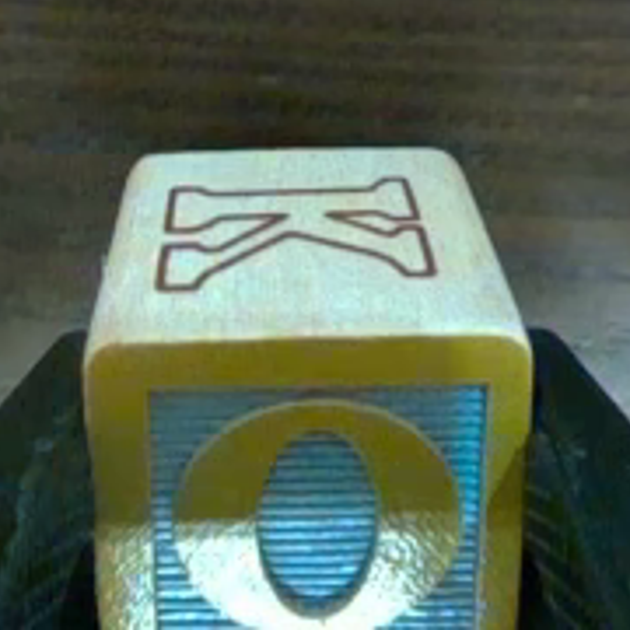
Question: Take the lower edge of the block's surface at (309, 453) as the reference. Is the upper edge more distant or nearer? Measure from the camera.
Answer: Nearer.

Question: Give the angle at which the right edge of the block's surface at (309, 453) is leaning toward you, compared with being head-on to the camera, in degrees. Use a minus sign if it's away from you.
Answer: -4

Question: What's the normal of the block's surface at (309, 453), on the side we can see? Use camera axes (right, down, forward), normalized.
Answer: (0.07, 0.37, -0.93)

